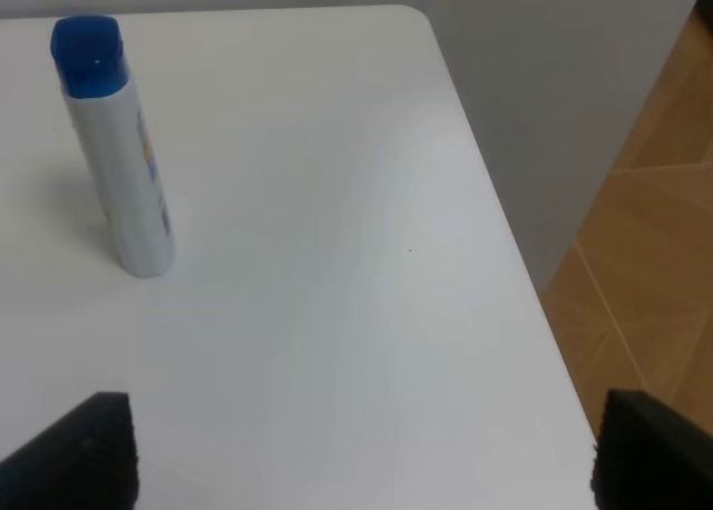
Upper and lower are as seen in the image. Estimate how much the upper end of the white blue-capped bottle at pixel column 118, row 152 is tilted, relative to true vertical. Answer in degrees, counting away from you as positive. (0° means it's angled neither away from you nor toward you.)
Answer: 5
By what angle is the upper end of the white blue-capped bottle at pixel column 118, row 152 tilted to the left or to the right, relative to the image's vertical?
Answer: 17 degrees to the left
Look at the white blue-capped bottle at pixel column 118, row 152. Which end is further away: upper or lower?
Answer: The lower end
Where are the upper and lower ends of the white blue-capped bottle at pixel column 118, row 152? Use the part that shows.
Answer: column 76, row 16 and column 157, row 275
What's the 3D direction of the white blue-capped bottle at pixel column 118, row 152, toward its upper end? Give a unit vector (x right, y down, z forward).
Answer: [0.01, -0.69, -0.72]
